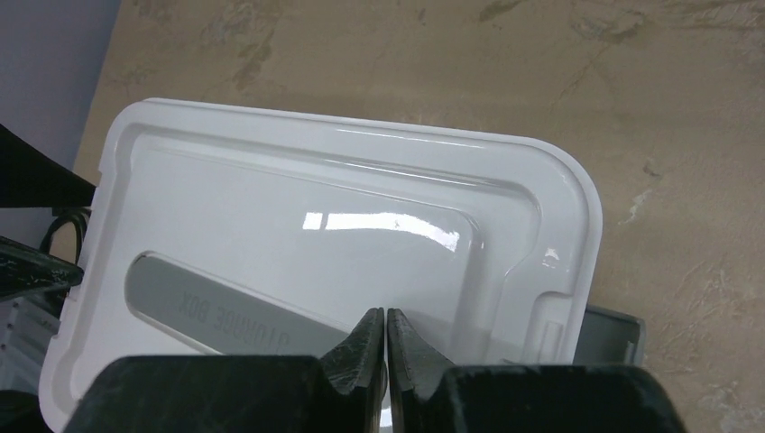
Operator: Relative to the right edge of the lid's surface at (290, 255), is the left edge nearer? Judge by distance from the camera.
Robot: No
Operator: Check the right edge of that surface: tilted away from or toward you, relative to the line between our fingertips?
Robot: Toward
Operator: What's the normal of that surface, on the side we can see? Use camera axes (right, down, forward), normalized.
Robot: (-0.40, -0.18, -0.90)
